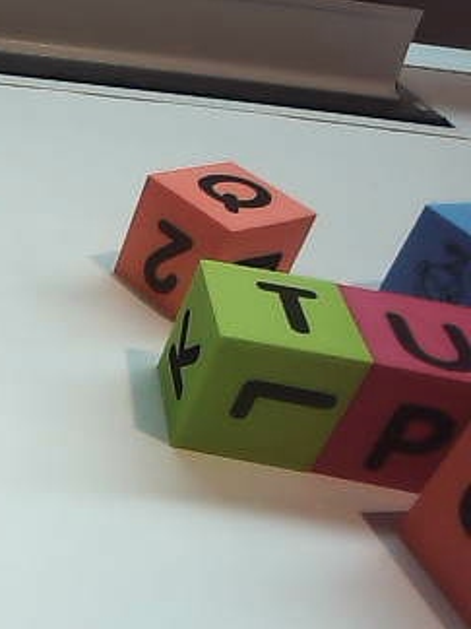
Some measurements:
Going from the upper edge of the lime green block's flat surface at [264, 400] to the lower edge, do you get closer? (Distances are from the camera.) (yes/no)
No.

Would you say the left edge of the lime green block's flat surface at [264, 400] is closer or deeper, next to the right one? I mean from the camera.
Closer.

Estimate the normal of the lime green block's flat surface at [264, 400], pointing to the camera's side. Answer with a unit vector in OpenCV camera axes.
[0.18, 0.54, -0.82]

